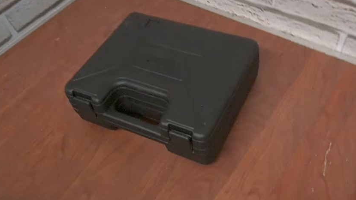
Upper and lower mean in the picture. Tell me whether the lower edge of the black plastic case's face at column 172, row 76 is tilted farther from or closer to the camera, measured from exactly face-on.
Closer
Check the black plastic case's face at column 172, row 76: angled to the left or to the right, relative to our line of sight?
Left
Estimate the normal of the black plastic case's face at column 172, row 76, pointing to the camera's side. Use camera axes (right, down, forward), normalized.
(-0.20, -0.68, -0.71)
